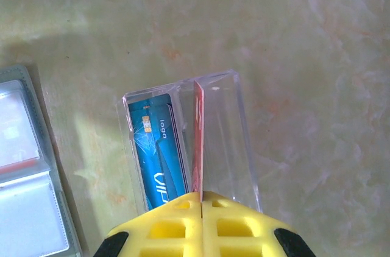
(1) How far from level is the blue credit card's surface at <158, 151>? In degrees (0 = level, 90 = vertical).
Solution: 32 deg.
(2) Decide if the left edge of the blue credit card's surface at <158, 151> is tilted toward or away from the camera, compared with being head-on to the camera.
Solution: Away.
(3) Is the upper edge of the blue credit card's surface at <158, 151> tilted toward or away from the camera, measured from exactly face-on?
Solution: Toward.
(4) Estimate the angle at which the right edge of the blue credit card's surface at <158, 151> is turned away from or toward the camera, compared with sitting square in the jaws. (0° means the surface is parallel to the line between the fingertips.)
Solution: Toward by 29 deg.
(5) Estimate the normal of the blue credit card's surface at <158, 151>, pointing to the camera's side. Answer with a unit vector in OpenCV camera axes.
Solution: (-0.50, 0.11, -0.86)
